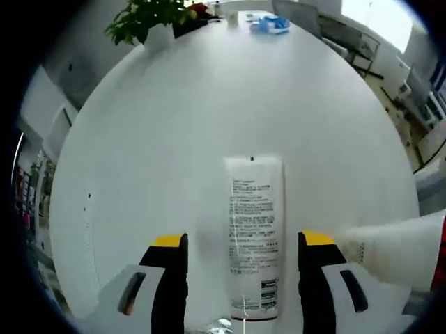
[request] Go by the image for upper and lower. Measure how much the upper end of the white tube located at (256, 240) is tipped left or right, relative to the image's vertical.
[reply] 0 deg.
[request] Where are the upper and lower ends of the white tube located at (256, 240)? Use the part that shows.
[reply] (255, 156) and (253, 321)
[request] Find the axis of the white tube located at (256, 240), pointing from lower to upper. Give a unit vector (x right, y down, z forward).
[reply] (0.05, -0.92, 0.39)
